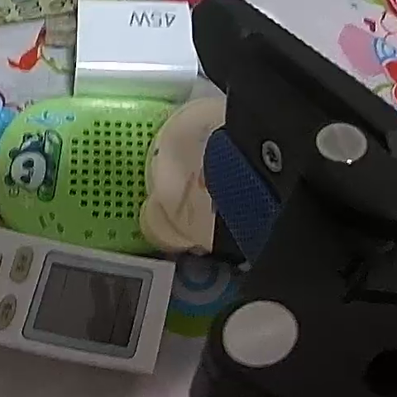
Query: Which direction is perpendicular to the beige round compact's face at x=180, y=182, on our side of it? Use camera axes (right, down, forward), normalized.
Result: [0.38, -0.34, -0.86]
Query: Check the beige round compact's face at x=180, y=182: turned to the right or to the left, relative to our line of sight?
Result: Right.
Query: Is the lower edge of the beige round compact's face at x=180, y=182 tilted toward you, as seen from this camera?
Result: Yes.
